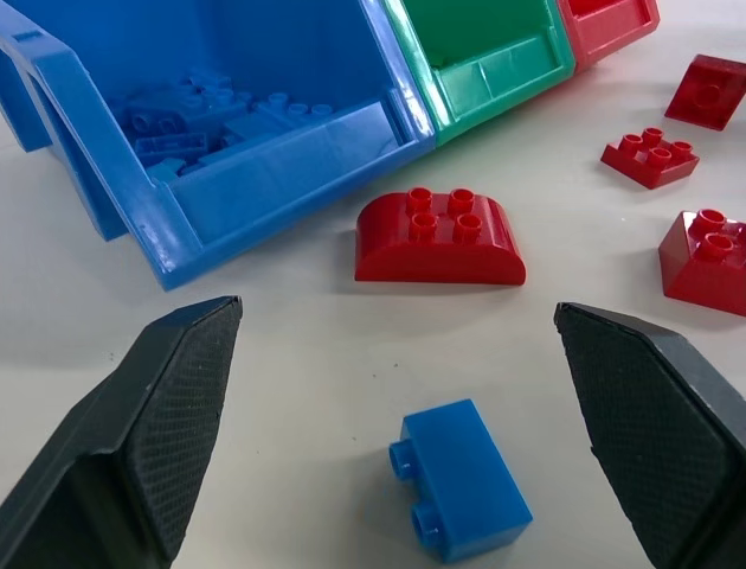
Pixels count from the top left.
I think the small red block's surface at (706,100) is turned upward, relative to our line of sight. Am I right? no
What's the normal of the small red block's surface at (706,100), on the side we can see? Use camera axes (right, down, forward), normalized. x=-0.62, y=0.44, z=-0.65
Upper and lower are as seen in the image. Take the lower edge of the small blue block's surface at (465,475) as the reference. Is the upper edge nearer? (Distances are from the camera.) no
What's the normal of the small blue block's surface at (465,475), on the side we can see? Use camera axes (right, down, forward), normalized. x=-0.03, y=-0.72, z=-0.69
